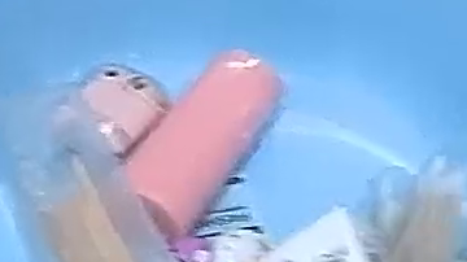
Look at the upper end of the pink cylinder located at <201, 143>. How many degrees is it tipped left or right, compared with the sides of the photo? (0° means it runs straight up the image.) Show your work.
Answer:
Ends: upper <261, 59>; lower <141, 227>
Result: Right by 36 degrees
